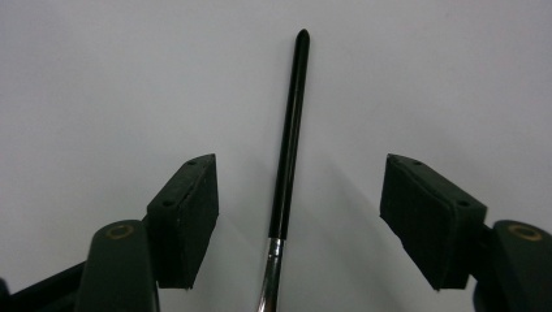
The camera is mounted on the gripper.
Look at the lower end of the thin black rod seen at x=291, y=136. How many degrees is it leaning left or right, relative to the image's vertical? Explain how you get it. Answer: Ends: lower x=277, y=238; upper x=305, y=29
Result: Left by 8 degrees
